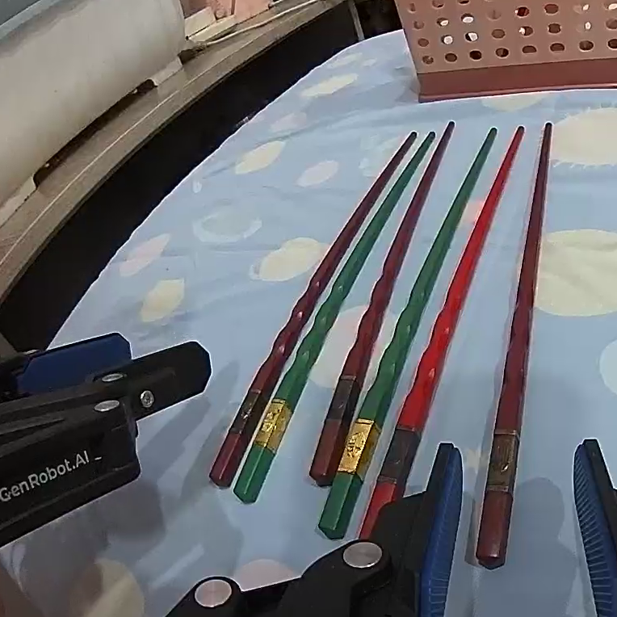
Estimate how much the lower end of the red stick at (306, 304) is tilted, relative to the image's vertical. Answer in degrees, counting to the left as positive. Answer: 29
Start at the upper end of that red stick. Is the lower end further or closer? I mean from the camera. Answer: closer
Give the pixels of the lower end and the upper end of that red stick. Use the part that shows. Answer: (217, 485) and (415, 132)
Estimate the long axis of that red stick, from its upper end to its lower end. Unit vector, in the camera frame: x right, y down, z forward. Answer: [-0.42, 0.73, -0.54]
